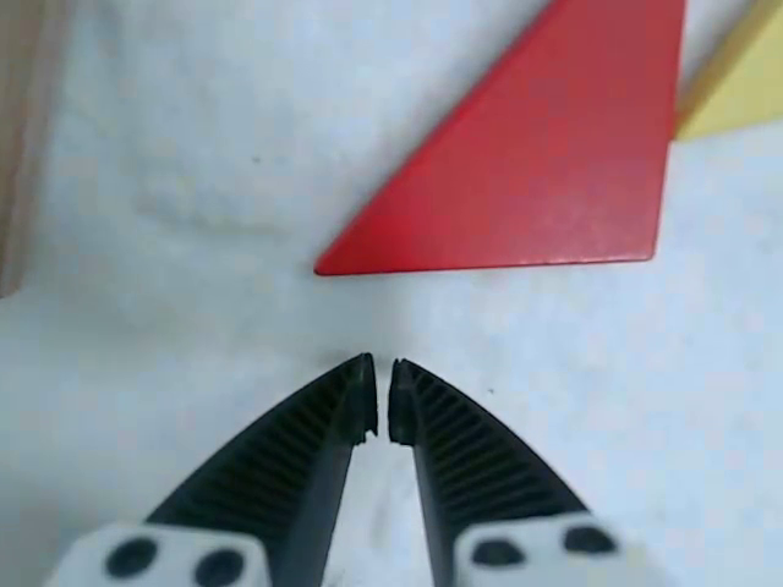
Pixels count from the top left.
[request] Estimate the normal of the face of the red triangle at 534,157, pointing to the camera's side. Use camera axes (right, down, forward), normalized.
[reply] x=-0.03, y=0.36, z=-0.93
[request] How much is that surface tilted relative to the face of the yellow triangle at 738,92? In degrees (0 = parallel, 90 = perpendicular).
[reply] 2°
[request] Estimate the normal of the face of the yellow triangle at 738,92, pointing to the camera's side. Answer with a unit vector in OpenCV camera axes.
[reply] x=0.01, y=0.36, z=-0.93
